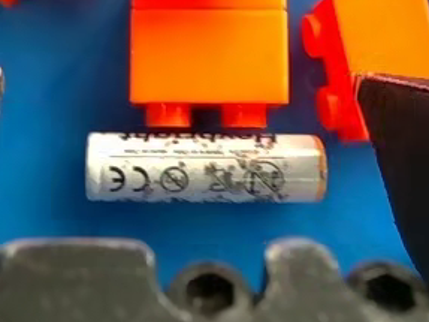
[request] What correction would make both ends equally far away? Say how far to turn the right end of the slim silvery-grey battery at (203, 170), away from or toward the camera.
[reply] Turn it 5° toward the camera
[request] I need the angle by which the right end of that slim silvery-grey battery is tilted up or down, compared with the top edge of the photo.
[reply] 0°
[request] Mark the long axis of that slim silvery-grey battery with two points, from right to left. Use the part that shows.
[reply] (326, 170) and (85, 170)
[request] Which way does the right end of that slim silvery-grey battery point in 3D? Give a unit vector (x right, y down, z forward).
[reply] [0.99, -0.01, 0.11]
